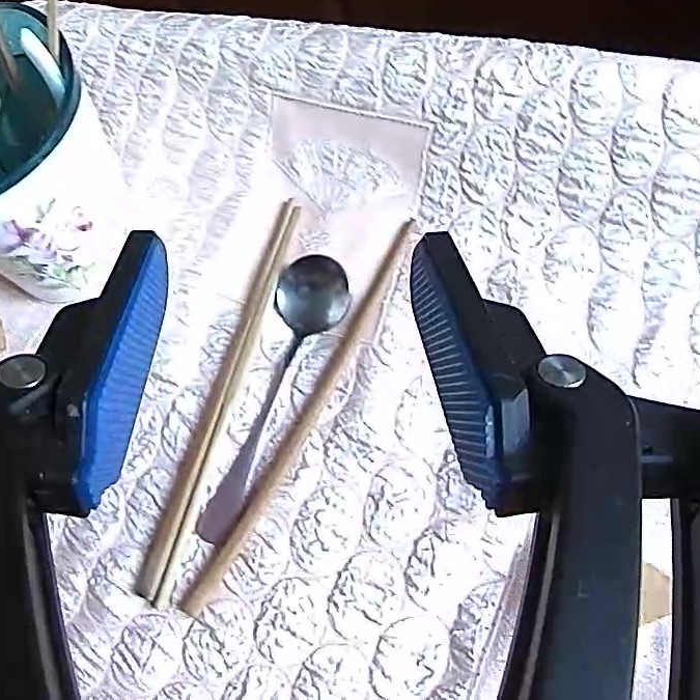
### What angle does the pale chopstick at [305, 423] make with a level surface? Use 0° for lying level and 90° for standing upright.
0 deg

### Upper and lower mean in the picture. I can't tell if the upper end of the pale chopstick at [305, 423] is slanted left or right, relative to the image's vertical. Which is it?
Right

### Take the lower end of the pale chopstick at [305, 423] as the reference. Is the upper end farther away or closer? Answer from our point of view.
Farther away

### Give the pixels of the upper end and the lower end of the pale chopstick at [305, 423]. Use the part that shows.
[411, 222] and [185, 613]

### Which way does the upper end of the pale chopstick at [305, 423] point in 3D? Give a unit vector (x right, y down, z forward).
x=0.44, y=-0.85, z=0.30

